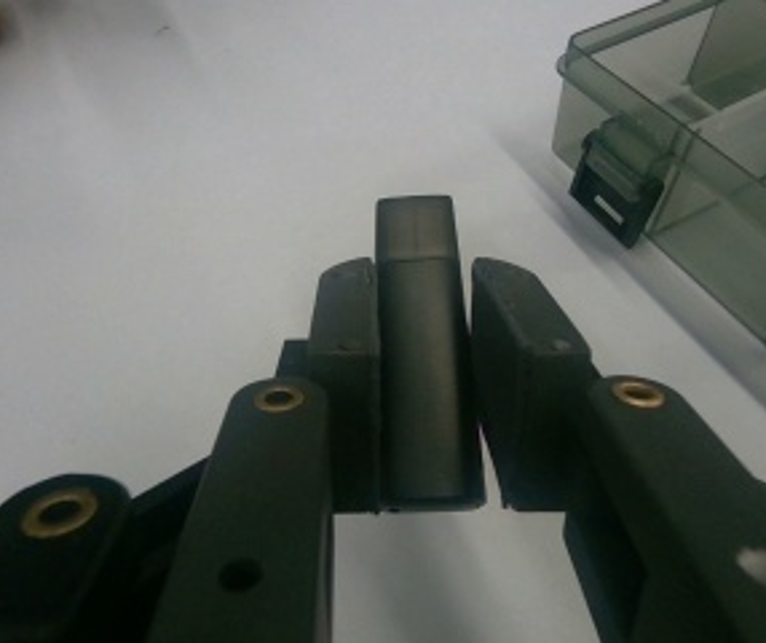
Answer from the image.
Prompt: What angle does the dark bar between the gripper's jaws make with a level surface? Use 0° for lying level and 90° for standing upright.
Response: 0°

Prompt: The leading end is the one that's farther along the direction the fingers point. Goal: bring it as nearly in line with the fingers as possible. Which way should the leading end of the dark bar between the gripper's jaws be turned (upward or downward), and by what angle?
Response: turn it downward by 39°

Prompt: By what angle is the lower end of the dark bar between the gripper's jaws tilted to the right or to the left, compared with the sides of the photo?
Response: to the right by 4°

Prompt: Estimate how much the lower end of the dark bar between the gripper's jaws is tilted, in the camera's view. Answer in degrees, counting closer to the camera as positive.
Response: 33

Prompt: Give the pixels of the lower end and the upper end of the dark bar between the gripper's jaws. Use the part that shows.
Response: 436,509 and 412,197

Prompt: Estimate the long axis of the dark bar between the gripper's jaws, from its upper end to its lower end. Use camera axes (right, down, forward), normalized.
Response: x=0.03, y=0.83, z=-0.55

